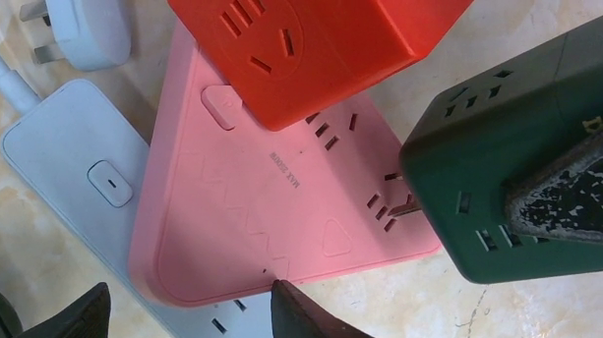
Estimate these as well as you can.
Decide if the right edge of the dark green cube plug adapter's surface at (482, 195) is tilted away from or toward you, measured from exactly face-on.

Toward.

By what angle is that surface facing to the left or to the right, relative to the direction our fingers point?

38° left.

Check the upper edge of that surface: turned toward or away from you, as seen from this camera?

Toward.

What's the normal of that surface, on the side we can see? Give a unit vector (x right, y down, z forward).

[-0.44, 0.43, -0.79]

